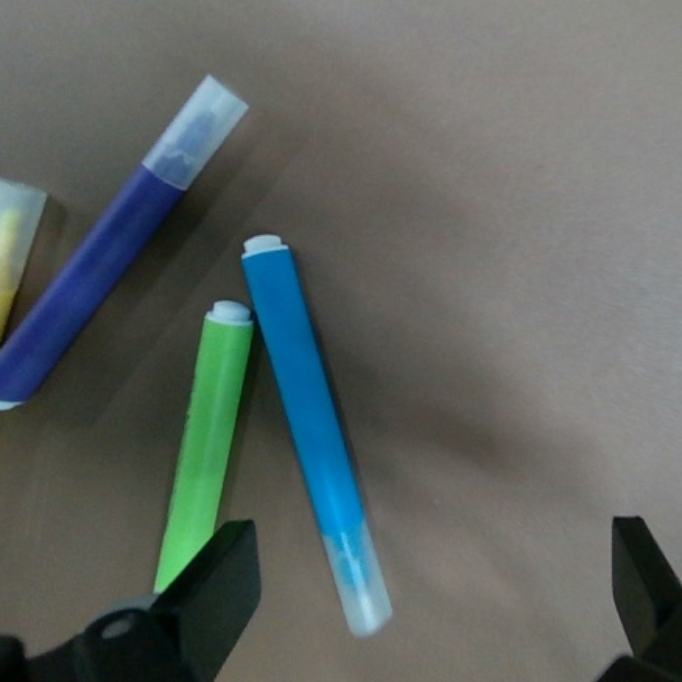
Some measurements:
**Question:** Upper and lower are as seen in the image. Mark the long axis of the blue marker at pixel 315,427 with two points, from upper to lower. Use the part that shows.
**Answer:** 259,235 and 376,631

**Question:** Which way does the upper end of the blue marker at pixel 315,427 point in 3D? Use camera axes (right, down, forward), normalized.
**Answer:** x=-0.27, y=-0.96, z=-0.10

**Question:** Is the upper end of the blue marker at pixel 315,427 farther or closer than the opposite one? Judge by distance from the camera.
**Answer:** Closer.

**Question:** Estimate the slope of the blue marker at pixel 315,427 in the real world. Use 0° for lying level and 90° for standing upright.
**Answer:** 3°.

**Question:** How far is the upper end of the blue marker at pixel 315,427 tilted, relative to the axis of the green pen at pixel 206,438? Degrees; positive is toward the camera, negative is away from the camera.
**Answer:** -4

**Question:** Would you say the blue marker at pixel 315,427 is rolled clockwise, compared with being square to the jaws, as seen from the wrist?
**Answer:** No.

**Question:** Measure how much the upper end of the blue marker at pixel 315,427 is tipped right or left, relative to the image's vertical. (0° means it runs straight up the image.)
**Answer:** 16° left.

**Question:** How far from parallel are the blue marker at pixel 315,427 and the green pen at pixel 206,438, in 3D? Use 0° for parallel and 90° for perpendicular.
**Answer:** 27°.

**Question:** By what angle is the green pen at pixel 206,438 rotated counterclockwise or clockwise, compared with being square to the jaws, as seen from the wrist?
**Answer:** 14° clockwise.

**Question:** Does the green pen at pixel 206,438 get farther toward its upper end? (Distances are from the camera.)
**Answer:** No.

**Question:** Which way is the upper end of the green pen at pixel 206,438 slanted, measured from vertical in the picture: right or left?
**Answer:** Right.

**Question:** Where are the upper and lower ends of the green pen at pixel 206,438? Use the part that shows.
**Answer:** 233,301 and 176,591

